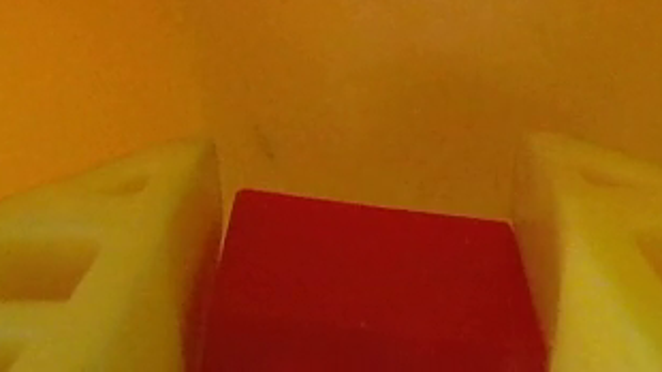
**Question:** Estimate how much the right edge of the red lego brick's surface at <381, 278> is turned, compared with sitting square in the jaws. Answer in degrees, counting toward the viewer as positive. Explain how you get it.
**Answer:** Normal (right, down, forward): (0.07, -0.76, -0.64)
Line between the fingertips: (1.00, 0.00, -0.04)
Result: -6

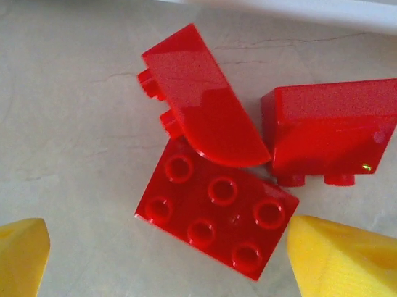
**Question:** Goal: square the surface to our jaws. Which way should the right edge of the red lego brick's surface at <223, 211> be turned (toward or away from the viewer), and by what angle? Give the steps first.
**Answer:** Normal (right, down, forward): (-0.07, 0.15, -0.99)
Line between the fingertips: (0.99, -0.02, 0.12)
Result: turn it 11° away from the viewer

